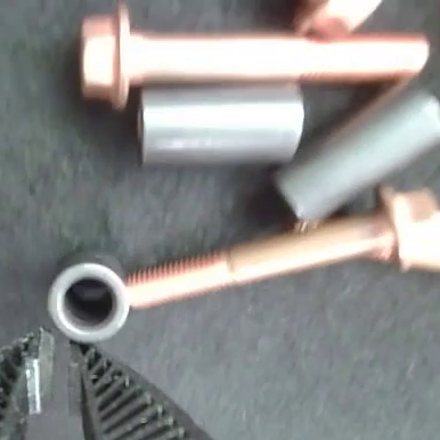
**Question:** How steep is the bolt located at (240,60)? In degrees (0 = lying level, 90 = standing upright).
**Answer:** 7 degrees

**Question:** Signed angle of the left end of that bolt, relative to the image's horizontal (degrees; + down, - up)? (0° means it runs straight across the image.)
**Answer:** -1

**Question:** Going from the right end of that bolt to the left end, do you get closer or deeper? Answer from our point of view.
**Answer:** closer

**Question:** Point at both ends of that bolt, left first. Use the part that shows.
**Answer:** (81,58) and (426,63)

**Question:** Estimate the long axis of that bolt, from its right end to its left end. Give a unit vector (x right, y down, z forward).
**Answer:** [-0.93, 0.01, -0.37]

